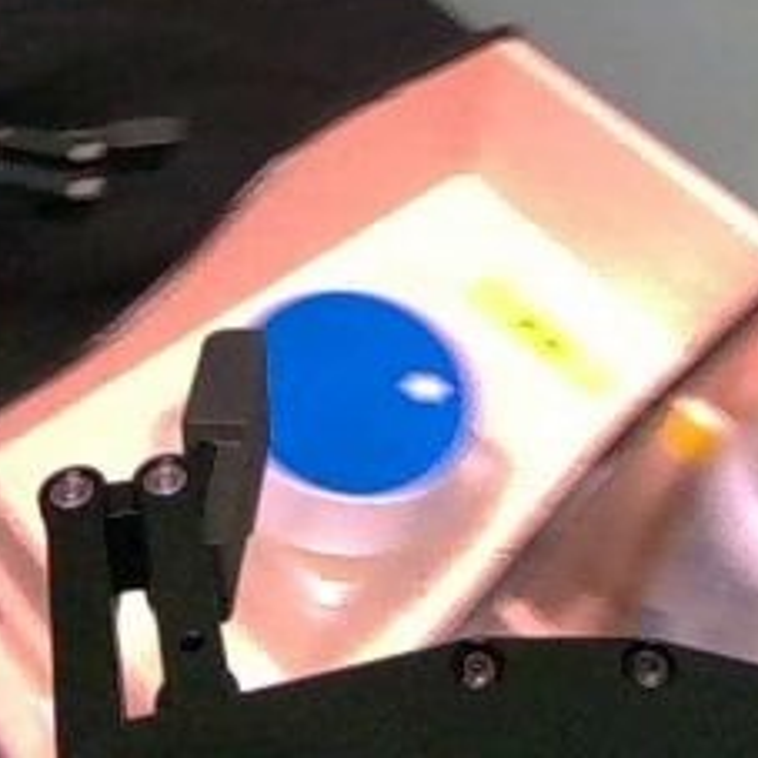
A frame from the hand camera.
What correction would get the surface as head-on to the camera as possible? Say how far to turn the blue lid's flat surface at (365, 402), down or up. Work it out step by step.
Normal (right, down, forward): (0.18, -0.56, -0.81)
Result: Turn it down by 33 degrees.
